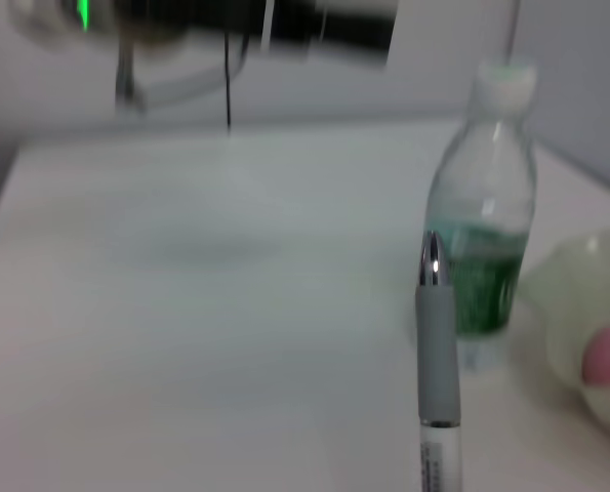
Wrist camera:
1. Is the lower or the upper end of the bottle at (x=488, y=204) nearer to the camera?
upper
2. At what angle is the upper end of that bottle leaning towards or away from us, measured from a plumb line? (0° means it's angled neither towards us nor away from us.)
10 degrees away
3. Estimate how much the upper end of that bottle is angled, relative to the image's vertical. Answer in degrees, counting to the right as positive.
4
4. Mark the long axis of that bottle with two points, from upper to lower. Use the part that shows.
(x=498, y=63) and (x=478, y=339)
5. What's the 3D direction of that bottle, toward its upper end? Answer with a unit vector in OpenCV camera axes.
[-0.03, -0.94, -0.33]
